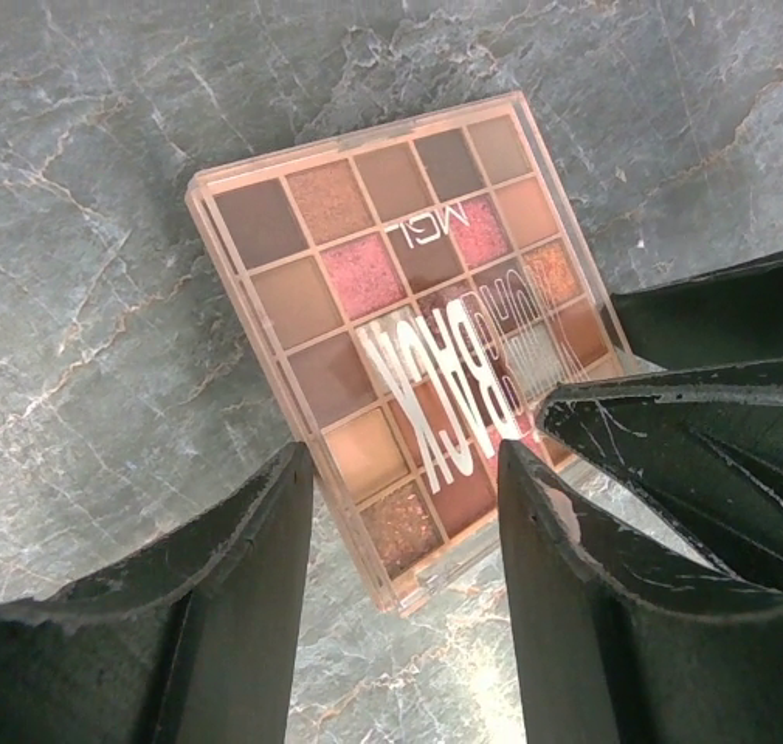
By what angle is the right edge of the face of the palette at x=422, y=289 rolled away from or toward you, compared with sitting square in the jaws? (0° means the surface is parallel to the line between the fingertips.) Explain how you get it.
Normal (right, down, forward): x=0.46, y=-0.18, z=-0.87
Line between the fingertips: x=1.00, y=-0.01, z=-0.03
Result: Away from me by 29 deg

